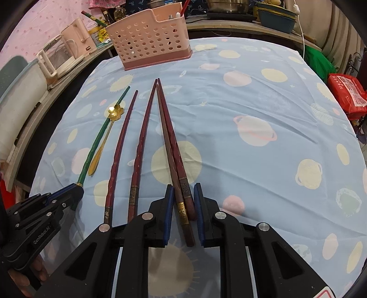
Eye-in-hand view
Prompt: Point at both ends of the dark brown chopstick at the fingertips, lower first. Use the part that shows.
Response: (194, 220) and (158, 78)

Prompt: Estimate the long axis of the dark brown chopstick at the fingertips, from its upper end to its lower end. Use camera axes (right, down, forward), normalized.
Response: (0.23, 0.80, -0.56)

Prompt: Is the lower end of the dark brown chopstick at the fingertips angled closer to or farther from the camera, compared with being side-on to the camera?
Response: Closer to the camera

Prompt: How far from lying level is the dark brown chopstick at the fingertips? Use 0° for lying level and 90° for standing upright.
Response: 0°

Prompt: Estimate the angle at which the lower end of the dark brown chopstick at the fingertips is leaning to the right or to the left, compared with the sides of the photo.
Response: To the right by 14°

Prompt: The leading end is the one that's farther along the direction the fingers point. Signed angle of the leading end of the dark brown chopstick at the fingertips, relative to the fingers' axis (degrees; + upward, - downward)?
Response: 42

